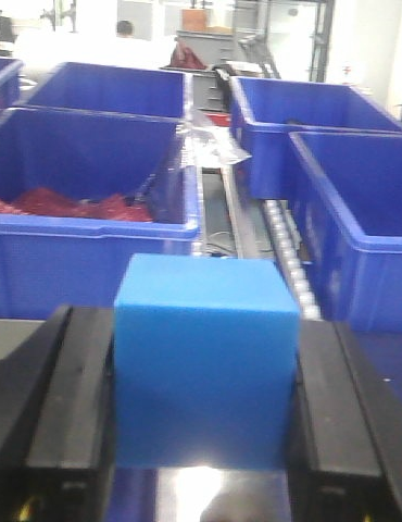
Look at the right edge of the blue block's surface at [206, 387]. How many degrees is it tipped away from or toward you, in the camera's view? 1 degree away
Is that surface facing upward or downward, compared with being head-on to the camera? down
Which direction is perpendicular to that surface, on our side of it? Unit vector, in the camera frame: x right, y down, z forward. x=0.00, y=0.46, z=-0.89
